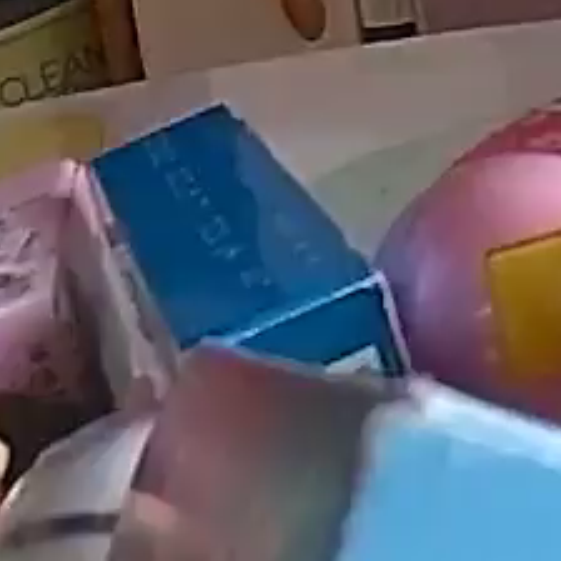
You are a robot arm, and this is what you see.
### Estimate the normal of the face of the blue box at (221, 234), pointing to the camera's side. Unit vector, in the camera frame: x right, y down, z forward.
[-0.32, -0.88, -0.35]

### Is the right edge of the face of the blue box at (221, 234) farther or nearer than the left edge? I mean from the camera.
nearer

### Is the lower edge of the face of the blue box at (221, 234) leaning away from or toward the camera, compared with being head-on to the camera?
toward

